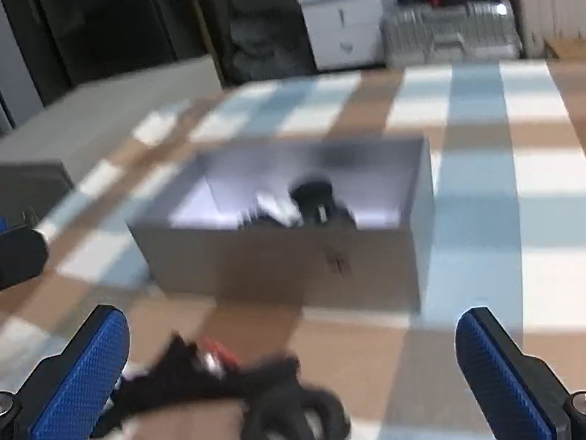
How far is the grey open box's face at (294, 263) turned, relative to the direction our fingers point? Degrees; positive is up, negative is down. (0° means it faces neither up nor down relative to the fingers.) -21
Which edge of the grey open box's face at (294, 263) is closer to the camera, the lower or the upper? Upper
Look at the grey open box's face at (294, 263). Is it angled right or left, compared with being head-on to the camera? Left
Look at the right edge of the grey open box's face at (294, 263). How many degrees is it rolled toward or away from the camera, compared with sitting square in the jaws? Toward by 19 degrees
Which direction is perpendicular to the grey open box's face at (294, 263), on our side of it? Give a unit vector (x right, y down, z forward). (-0.32, 0.60, -0.73)
